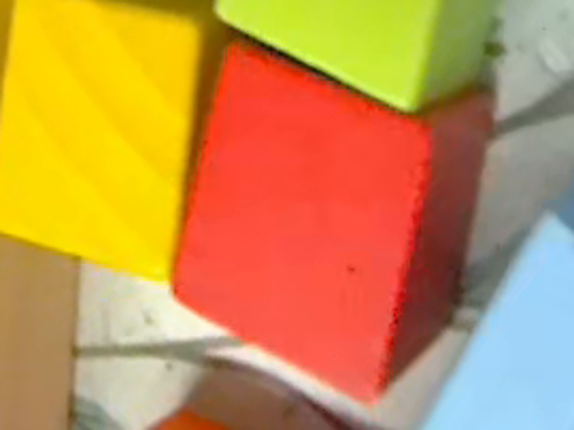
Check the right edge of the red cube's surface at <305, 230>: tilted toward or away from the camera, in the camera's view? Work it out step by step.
Normal (right, down, forward): x=-0.38, y=0.18, z=-0.91
Result: toward
